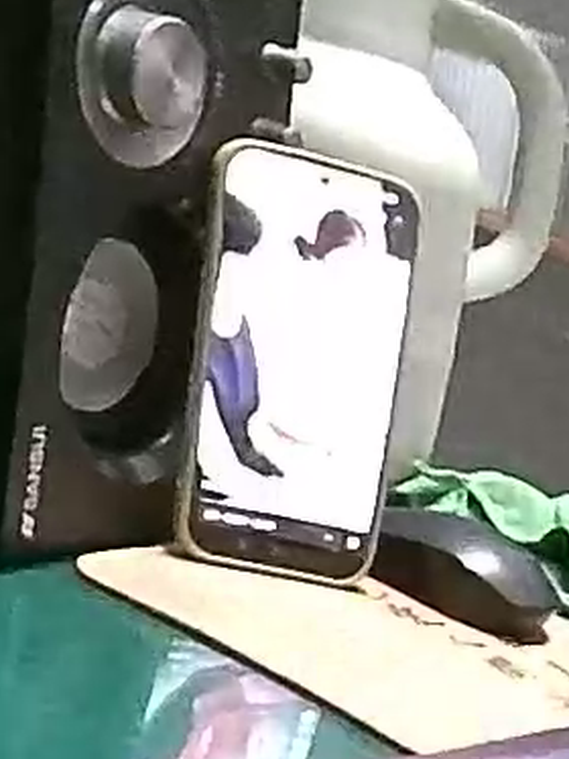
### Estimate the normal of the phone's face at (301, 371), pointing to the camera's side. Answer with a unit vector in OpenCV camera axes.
[0.37, 0.13, -0.92]

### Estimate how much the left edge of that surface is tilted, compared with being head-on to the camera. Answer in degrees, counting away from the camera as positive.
-22

